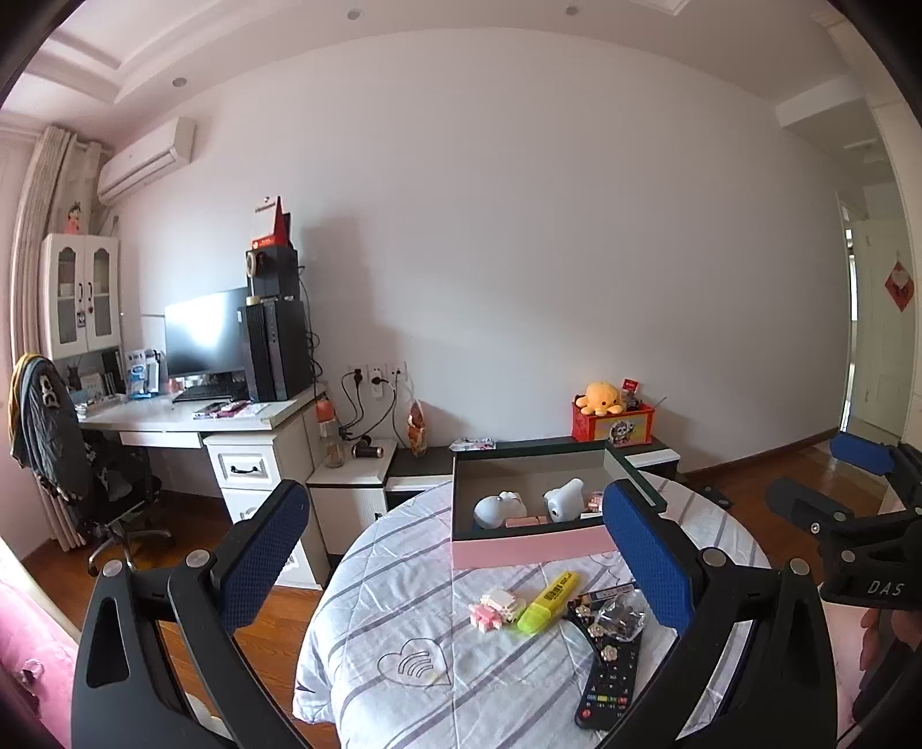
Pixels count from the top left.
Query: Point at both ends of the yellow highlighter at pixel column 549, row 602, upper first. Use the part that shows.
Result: column 574, row 571 and column 522, row 632
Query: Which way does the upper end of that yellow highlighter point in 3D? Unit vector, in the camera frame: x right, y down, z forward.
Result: x=0.66, y=-0.14, z=0.74
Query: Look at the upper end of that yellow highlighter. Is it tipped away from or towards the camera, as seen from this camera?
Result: away from the camera
